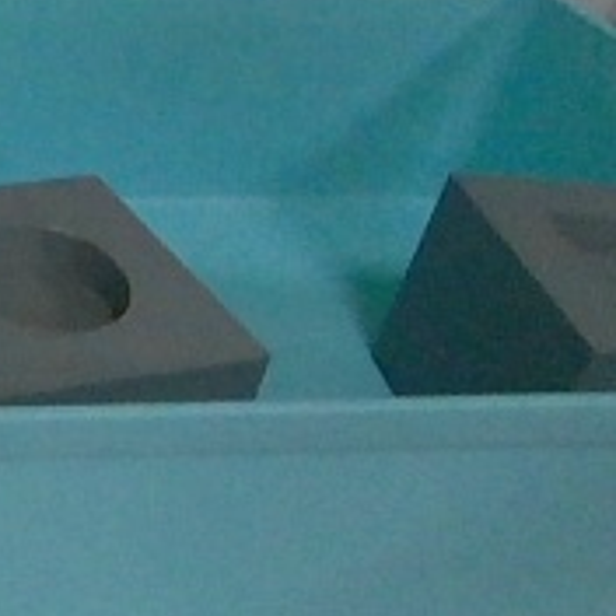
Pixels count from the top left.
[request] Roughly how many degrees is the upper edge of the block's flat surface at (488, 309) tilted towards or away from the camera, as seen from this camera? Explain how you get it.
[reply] Normal (right, down, forward): x=-0.91, y=-0.03, z=-0.42
Result: away by 3°
